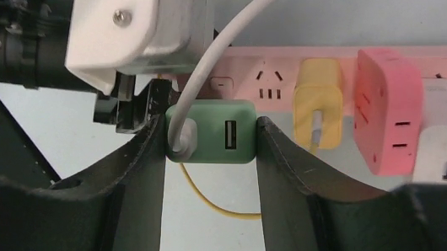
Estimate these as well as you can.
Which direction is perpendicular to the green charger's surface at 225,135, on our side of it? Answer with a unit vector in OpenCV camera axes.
(0.02, 0.03, -1.00)
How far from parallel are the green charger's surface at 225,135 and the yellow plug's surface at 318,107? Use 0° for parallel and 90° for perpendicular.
25°
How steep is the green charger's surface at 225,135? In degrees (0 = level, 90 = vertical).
19°
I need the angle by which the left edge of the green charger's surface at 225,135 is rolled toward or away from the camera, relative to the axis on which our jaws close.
0°
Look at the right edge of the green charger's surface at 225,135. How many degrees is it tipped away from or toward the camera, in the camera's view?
Away by 2°
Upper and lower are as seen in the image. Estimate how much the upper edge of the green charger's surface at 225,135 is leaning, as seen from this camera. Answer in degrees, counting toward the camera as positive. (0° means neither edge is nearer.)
3
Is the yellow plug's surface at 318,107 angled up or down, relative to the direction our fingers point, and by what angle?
Up by 36°
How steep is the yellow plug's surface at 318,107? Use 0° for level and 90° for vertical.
21°
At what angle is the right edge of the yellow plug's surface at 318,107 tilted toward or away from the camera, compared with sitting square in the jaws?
Toward by 15°
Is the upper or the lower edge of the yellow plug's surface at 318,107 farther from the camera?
Lower
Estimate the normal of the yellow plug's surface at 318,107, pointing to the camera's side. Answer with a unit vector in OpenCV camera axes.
(-0.24, 0.37, -0.90)
